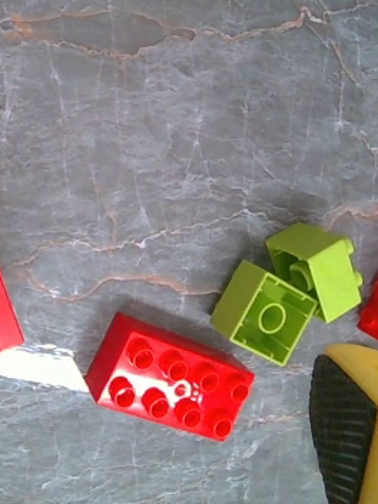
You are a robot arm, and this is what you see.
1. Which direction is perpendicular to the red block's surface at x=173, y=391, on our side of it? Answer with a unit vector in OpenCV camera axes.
(0.43, 0.20, -0.88)
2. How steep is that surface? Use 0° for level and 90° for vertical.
4 degrees.
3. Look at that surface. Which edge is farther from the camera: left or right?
The right edge.
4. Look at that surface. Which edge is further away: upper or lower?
The lower edge.
